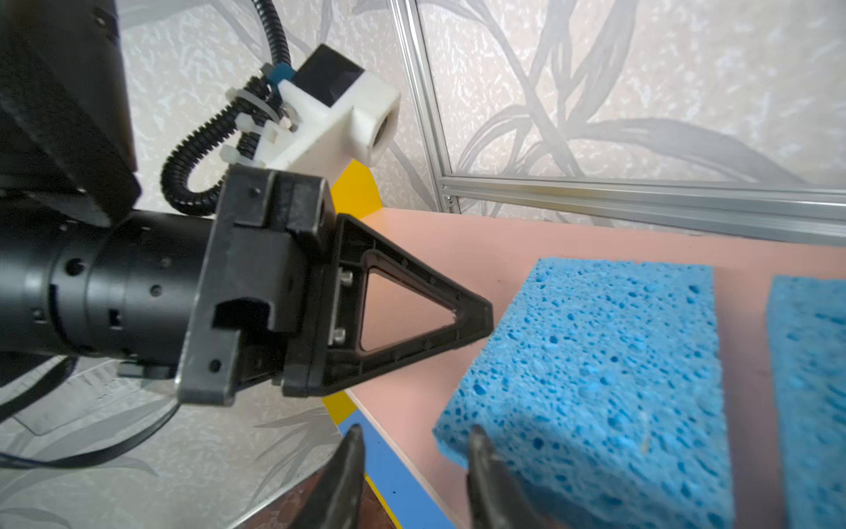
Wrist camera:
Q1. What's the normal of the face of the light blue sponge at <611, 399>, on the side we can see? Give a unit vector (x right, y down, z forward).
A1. (-0.27, -0.87, -0.42)

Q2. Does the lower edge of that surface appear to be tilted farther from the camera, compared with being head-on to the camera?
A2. No

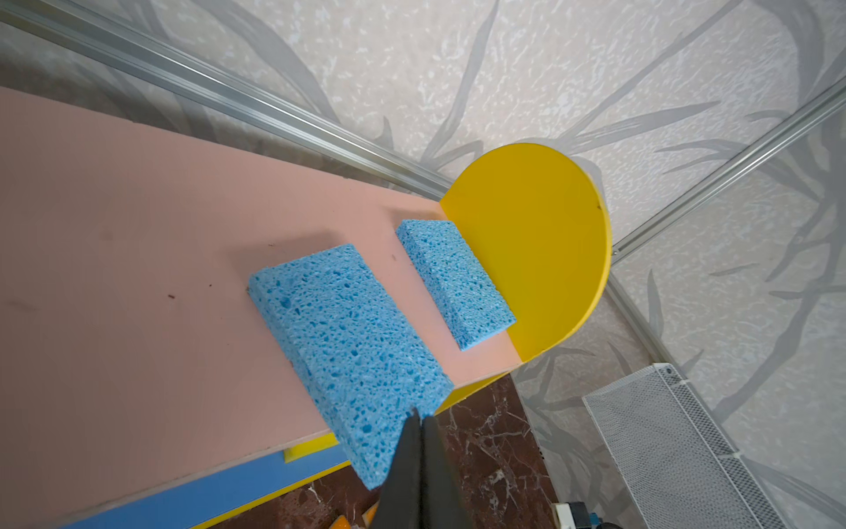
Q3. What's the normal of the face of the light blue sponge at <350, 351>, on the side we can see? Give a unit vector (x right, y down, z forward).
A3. (0.55, -0.59, -0.60)

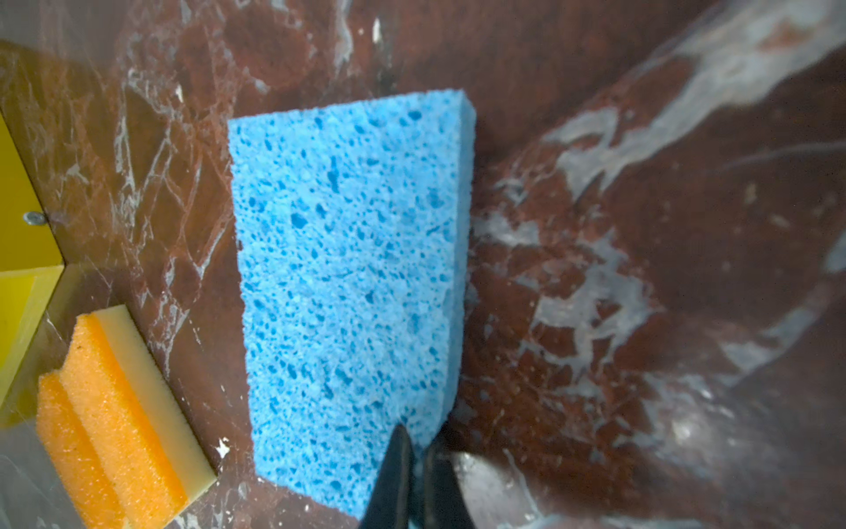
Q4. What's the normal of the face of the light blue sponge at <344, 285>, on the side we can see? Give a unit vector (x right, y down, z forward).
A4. (-0.35, 0.15, -0.93)

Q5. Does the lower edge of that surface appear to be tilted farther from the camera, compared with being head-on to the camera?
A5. Yes

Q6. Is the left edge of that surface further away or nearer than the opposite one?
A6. Further away

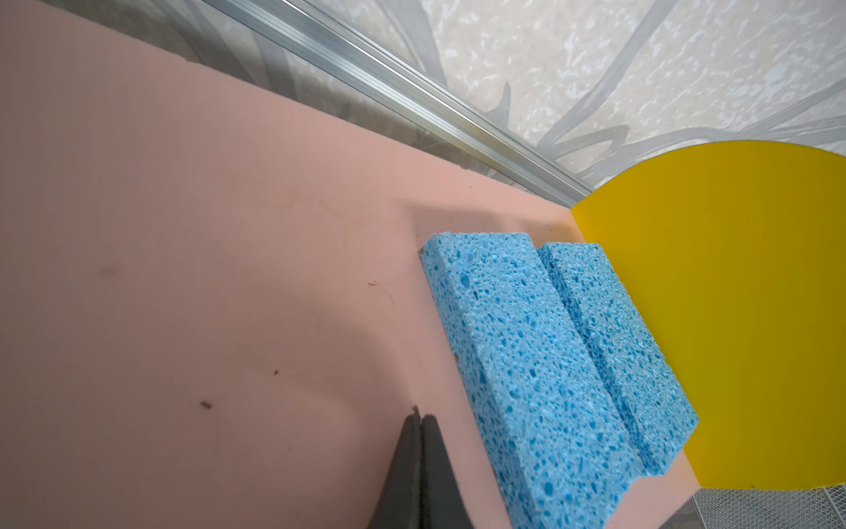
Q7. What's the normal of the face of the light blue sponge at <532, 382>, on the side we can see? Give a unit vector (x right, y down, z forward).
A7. (0.51, -0.47, -0.72)

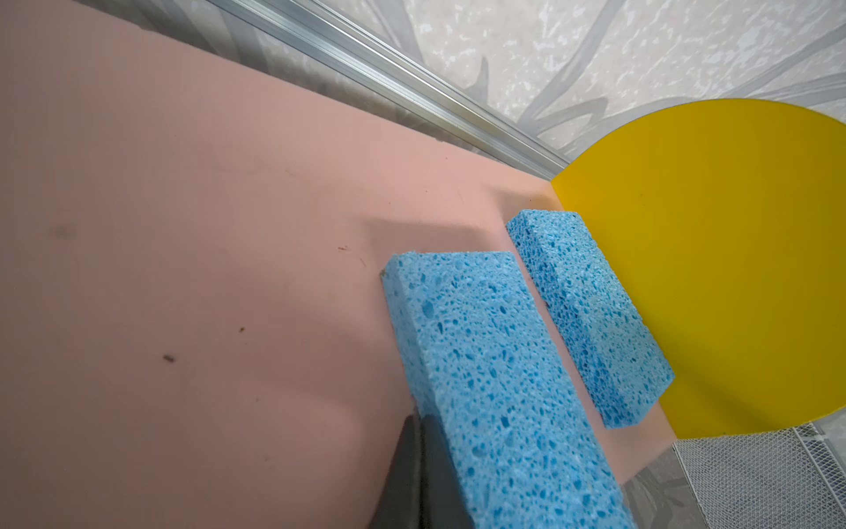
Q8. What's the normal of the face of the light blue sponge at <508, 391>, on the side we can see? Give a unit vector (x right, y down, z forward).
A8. (0.37, -0.57, -0.73)

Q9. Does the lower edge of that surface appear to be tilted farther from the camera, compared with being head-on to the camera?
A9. No

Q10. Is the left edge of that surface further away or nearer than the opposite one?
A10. Nearer

